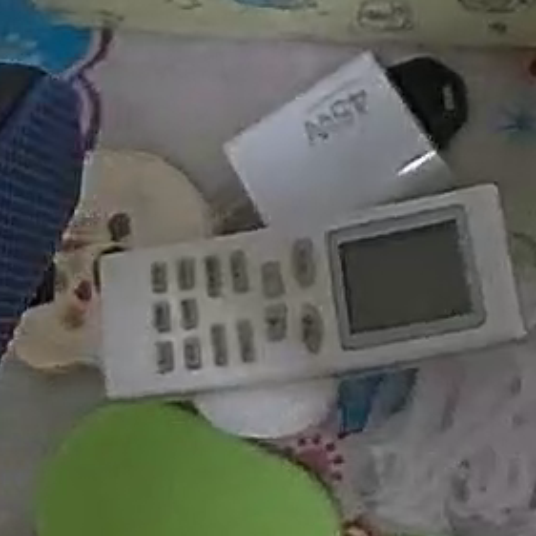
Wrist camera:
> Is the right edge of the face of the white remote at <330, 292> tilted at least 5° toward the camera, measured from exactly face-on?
Yes
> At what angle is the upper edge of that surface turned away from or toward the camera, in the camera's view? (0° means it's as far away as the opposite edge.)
Away by 10°
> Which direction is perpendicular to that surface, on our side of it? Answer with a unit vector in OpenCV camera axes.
[-0.36, -0.19, -0.91]
